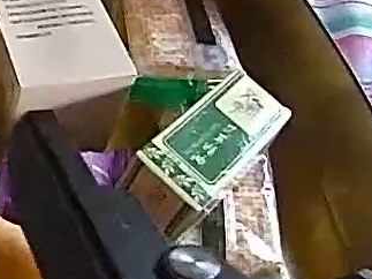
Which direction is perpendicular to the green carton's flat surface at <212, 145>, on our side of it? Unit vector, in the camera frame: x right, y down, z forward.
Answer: [0.38, -0.59, -0.72]
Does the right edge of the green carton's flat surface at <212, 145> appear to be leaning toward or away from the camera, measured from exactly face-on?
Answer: away
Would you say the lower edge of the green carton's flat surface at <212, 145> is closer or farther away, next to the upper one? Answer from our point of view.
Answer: closer
